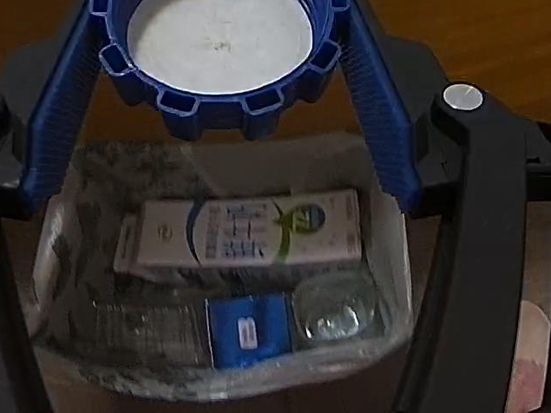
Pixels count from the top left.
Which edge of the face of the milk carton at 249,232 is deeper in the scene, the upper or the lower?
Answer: The upper edge.
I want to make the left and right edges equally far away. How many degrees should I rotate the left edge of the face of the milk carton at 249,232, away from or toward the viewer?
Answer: Turn it toward the viewer by 12 deg.
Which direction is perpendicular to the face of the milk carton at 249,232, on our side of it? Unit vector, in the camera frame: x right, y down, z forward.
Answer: (-0.17, -0.34, -0.92)
